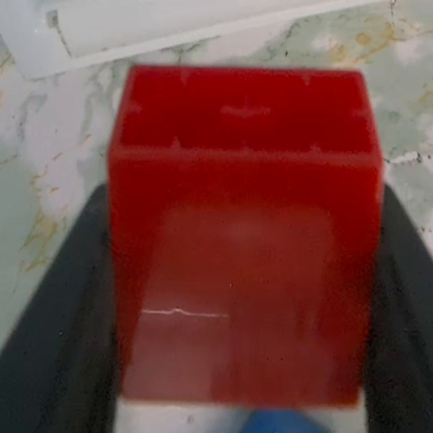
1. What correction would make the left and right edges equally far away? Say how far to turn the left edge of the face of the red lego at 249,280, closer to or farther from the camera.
0 degrees
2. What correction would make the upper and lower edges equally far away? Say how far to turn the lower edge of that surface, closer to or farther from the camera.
turn it 42 degrees closer to the camera
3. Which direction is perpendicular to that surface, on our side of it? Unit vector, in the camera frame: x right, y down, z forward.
x=-0.04, y=0.61, z=-0.79
